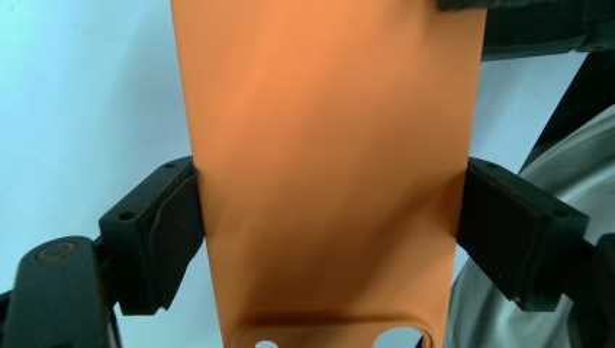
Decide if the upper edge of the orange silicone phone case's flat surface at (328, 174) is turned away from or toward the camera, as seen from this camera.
toward

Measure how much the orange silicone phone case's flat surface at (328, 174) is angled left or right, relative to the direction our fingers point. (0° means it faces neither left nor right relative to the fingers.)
right by 1°

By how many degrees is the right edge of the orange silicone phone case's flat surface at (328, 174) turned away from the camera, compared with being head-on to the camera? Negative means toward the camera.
5

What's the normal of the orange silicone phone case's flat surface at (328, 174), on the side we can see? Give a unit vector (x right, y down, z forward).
[0.01, 0.29, -0.96]

